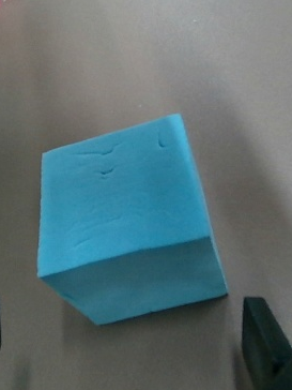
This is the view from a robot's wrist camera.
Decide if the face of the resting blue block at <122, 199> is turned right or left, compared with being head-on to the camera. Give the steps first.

Normal (right, down, forward): x=-0.25, y=-0.50, z=-0.83
Result: left

